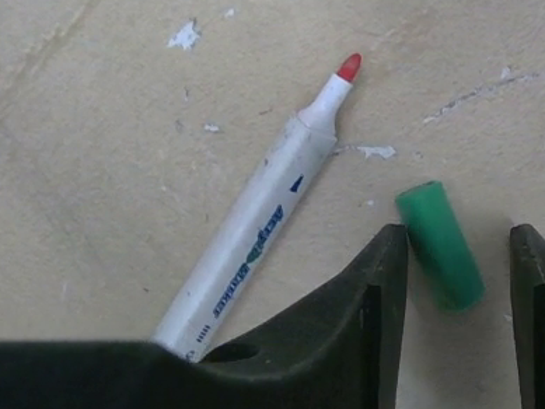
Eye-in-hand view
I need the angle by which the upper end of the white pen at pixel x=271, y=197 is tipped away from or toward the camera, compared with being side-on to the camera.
Toward by 17 degrees
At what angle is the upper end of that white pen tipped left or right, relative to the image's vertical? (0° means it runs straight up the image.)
Right by 32 degrees
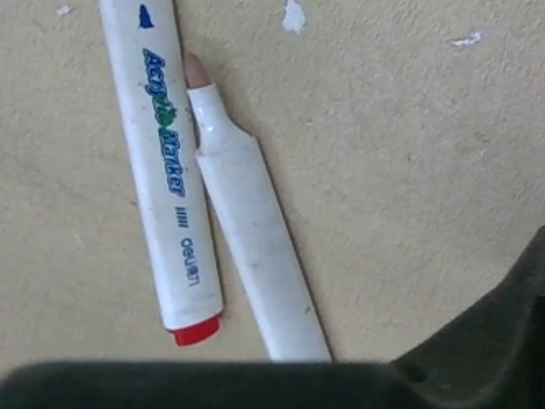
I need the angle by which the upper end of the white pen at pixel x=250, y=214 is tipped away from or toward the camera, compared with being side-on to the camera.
Toward by 16 degrees
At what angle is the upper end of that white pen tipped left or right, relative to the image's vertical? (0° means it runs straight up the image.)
Left by 20 degrees
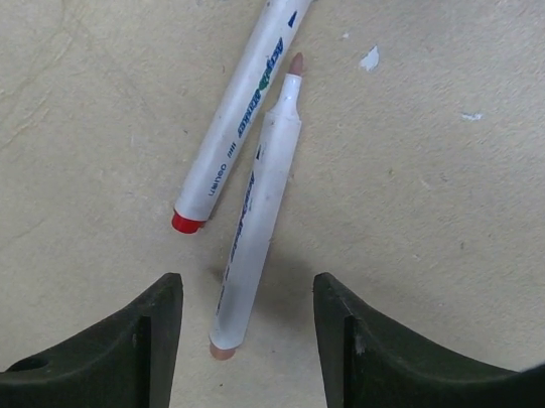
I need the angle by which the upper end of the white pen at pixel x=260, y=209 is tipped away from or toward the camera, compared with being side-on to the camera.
Toward by 18 degrees
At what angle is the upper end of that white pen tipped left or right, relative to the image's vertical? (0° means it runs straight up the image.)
Right by 14 degrees
